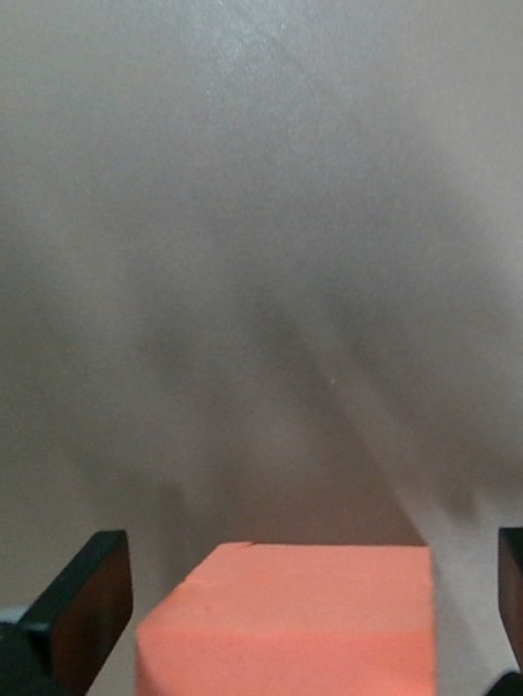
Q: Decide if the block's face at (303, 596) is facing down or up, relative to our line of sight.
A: up
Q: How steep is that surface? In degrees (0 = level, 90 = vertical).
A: 87°
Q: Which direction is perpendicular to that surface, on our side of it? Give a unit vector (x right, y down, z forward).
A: x=-0.01, y=-1.00, z=-0.02
